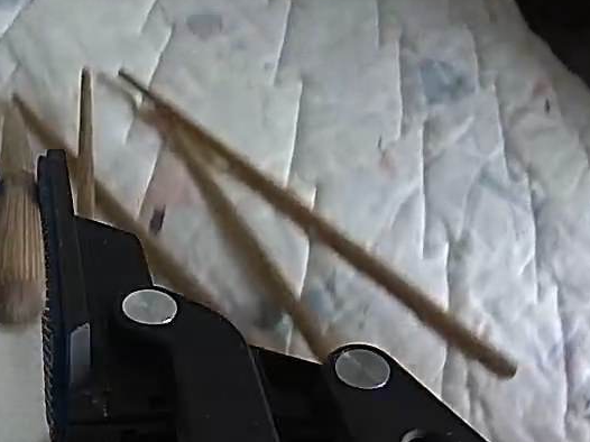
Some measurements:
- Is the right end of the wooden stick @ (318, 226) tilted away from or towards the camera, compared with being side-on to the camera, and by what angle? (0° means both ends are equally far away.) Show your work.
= Ends: right (512, 376); left (119, 72)
Axis, left to right (right, down, forward): (0.79, 0.61, -0.03)
Result: 0 deg.
